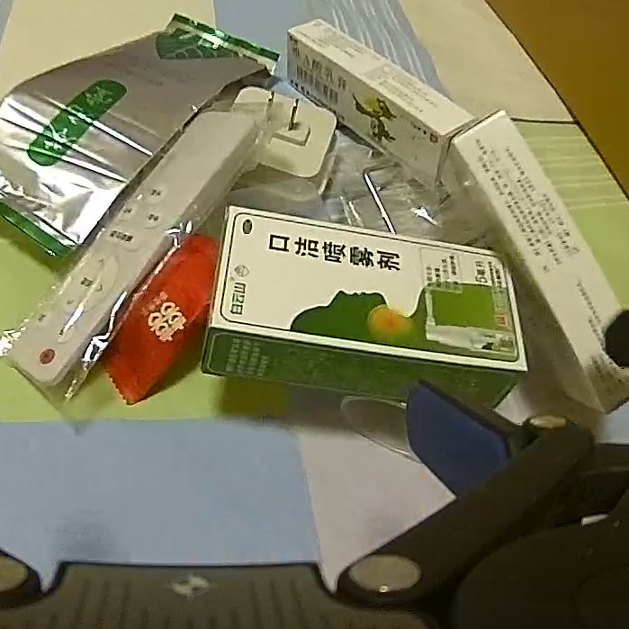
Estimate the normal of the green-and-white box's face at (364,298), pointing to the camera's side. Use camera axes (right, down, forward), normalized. x=0.23, y=-0.55, z=-0.81
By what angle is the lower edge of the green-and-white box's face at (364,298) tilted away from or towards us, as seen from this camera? 36° towards us
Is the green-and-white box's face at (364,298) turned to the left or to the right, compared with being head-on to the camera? to the right
